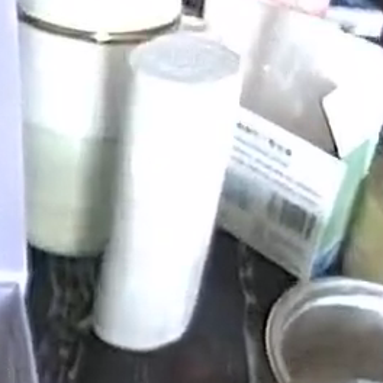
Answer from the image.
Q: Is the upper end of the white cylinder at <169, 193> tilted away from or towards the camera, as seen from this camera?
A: Towards.
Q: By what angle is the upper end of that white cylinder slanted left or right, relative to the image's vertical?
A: Right by 11°.
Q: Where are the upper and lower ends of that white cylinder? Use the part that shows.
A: <196, 34> and <135, 351>
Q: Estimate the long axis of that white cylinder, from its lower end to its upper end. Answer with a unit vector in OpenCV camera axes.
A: (0.18, -0.83, -0.52)
